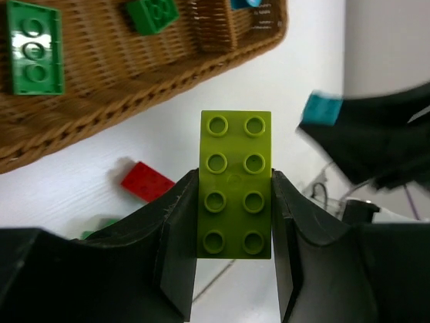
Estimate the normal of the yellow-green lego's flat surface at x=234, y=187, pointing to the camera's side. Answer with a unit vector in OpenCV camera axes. (-0.07, -0.12, -0.99)
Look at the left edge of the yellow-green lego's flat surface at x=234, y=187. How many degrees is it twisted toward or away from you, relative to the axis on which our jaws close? Toward me by 2°.
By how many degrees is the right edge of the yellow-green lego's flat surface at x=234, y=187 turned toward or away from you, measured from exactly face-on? 0°.
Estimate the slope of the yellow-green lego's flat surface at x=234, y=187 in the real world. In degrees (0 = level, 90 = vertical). 57°.
